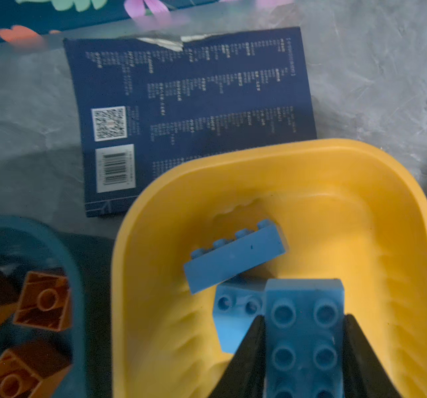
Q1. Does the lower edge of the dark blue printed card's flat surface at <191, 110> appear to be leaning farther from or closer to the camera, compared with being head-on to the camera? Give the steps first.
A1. Normal (right, down, forward): [-0.37, -0.14, -0.92]
Result: Closer.

